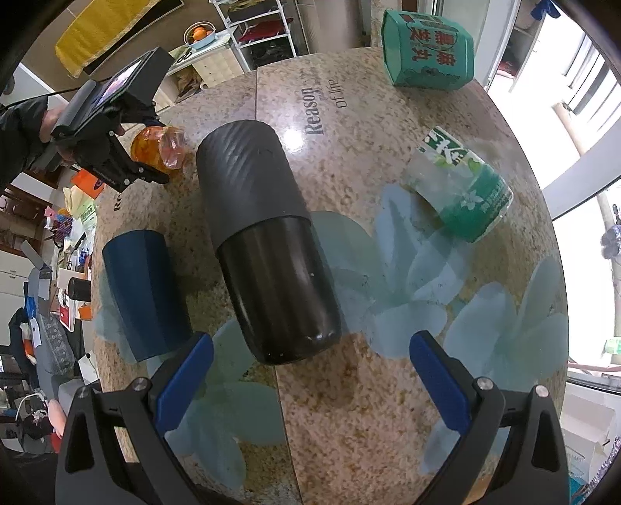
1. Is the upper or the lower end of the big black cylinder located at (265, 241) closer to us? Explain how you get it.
Ends: upper (229, 123); lower (307, 357)
Axis, lower to upper (right, down, forward): x=-0.34, y=-0.93, z=0.15
Result: Lower
